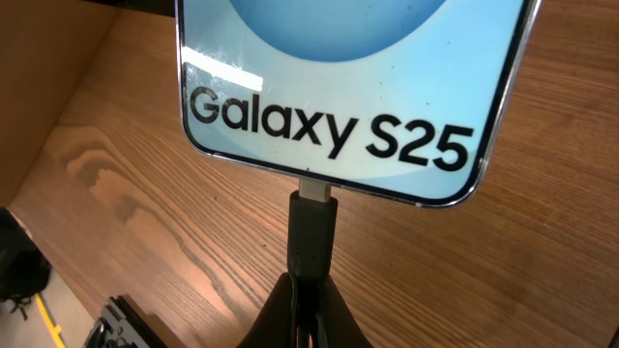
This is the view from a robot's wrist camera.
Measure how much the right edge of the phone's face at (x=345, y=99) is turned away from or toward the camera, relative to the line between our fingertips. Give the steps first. Normal (right, down, forward): [-0.26, 0.29, -0.92]
Line between the fingertips: [1.00, 0.01, 0.00]
Result: 15 deg toward
